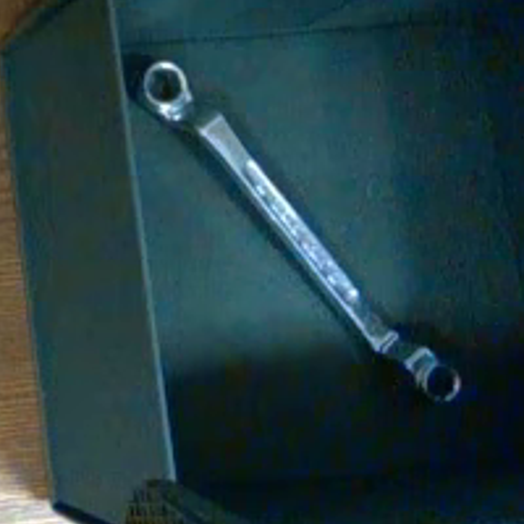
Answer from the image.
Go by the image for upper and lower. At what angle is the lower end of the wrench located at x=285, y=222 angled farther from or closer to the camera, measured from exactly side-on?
Farther from the camera by 18°.

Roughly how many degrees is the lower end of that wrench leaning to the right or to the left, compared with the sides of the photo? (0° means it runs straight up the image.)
To the right by 40°.

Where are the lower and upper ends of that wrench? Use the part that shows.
x=438, y=405 and x=153, y=63

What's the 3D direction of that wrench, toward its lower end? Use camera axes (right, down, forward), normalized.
(0.55, 0.78, 0.31)

